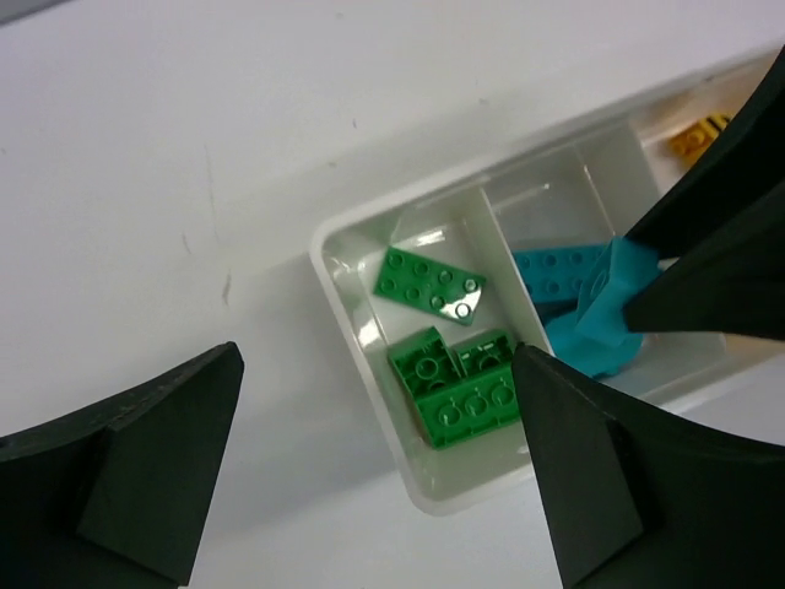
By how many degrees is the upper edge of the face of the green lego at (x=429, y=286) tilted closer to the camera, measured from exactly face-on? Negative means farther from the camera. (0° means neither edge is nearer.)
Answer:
-1
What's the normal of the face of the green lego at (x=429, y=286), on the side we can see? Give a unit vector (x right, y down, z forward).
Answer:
(-0.01, 0.00, -1.00)
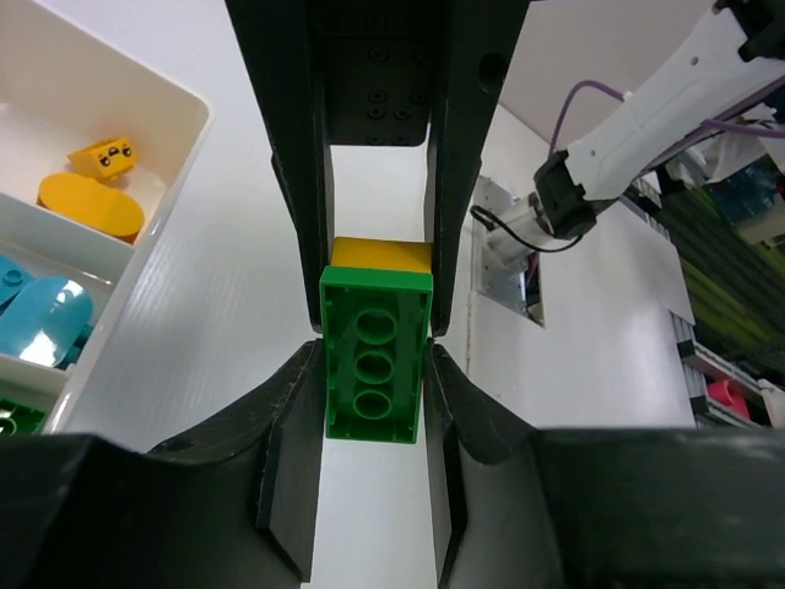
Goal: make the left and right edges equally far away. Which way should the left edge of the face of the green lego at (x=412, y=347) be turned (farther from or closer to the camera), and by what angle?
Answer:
turn it 2 degrees closer to the camera
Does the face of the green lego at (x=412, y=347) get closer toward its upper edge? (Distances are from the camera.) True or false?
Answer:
true
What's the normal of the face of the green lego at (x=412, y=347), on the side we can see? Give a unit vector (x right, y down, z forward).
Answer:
(-0.06, 0.48, -0.88)
